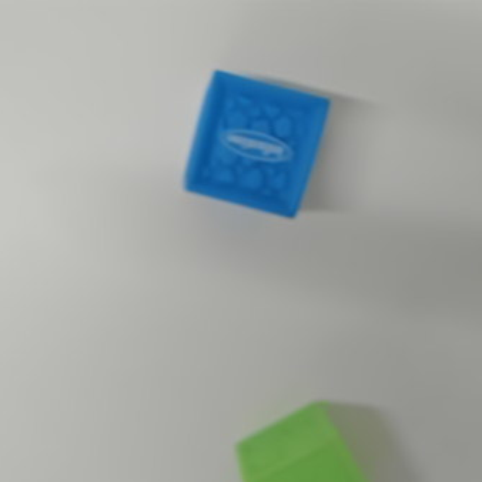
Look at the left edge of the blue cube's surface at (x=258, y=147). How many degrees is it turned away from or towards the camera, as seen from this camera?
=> 5° towards.
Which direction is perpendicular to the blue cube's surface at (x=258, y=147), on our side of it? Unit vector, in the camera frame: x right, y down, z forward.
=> (0.07, 0.11, -0.99)
